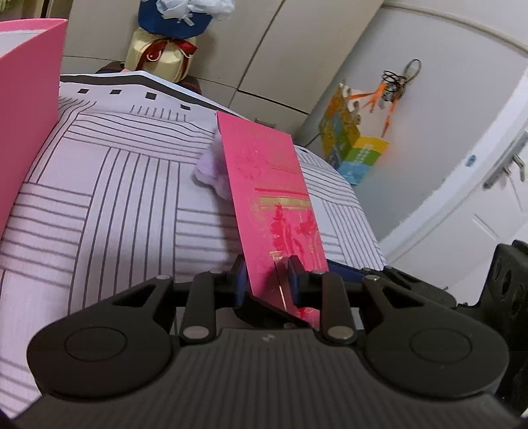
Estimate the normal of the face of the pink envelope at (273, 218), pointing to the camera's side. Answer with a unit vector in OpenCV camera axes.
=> [0.59, -0.30, -0.75]
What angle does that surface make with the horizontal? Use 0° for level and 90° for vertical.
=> 20 deg.
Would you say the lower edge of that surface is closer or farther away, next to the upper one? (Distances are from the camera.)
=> Closer.
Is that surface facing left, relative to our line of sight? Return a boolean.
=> False
